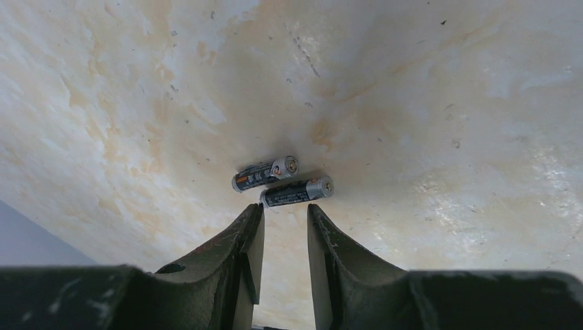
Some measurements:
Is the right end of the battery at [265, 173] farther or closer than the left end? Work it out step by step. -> Ends: right [298, 164]; left [231, 183]
Axis, left to right (right, down, forward): x=0.74, y=-0.22, z=-0.64
Result: Closer.
